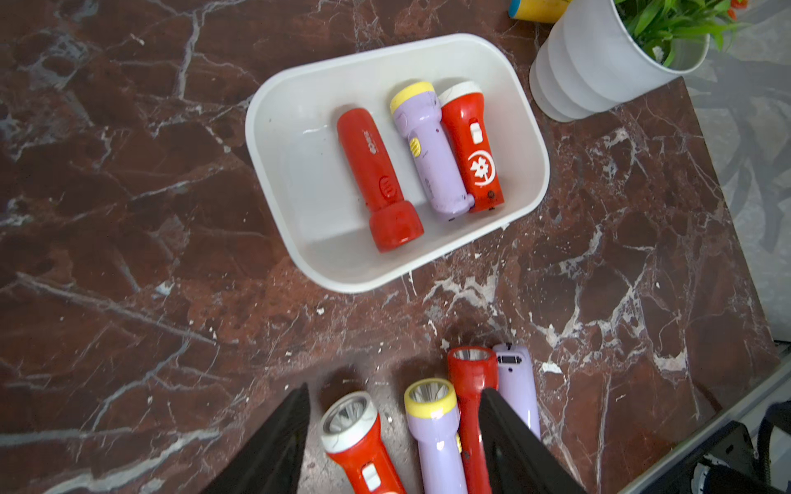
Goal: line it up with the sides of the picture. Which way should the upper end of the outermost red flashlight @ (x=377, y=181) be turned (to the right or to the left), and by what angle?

turn it 22 deg right

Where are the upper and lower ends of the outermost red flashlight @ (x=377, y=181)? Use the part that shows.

(x=349, y=110) and (x=402, y=244)

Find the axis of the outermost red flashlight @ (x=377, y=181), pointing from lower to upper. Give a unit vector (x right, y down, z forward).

x=-0.39, y=-0.92, z=0.07

